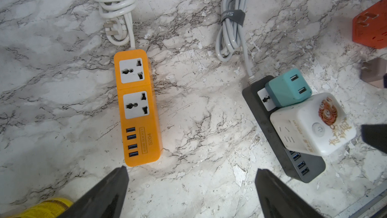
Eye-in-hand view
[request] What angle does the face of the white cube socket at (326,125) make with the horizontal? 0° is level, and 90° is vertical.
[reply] 13 degrees
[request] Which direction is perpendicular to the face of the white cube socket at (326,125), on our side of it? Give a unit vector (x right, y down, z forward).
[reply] (-0.11, -0.20, -0.97)
